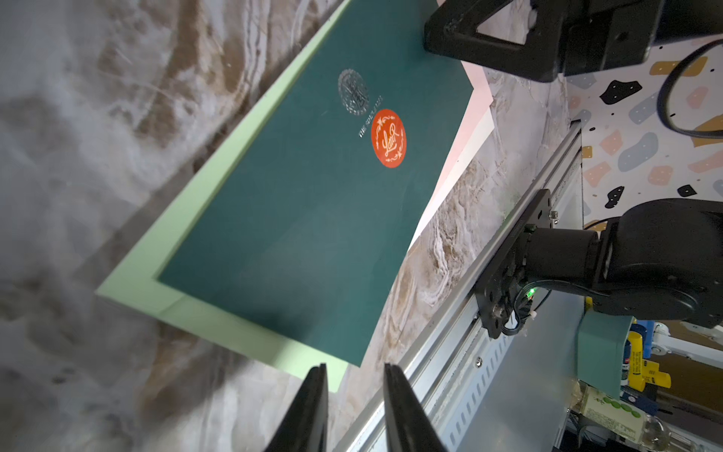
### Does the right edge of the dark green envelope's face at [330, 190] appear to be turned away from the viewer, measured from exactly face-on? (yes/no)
yes

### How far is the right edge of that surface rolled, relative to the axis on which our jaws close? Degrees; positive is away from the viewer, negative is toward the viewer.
38

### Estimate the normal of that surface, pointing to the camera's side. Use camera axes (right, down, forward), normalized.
x=0.63, y=0.04, z=-0.77

